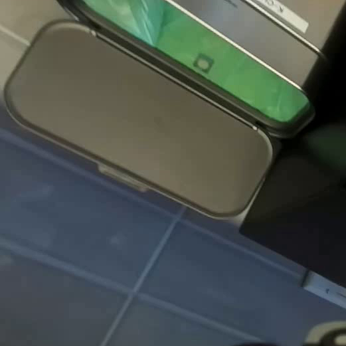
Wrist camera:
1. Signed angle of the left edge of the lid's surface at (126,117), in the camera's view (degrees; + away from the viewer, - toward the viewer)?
7
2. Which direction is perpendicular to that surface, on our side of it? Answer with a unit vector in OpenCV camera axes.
[-0.06, 0.09, -0.99]
